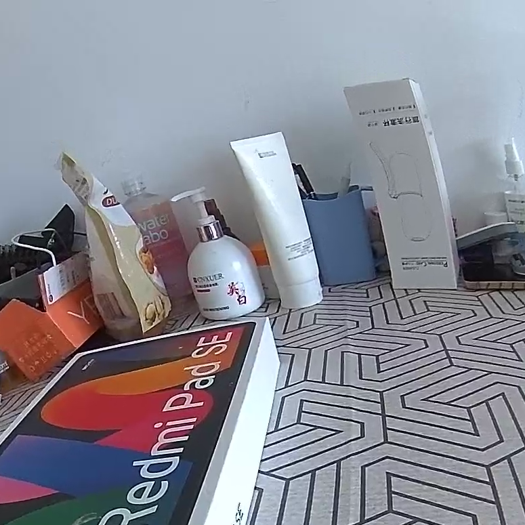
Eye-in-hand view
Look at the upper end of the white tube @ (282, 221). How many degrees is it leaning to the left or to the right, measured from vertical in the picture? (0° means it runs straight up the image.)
Left by 15°.
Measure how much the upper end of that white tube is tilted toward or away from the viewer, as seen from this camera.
Toward by 5°.
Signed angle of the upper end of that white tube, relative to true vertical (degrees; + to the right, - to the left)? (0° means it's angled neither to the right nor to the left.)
1
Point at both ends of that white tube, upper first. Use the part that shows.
(257, 136) and (302, 307)
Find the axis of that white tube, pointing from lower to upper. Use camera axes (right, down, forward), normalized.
(-0.22, -0.96, -0.16)
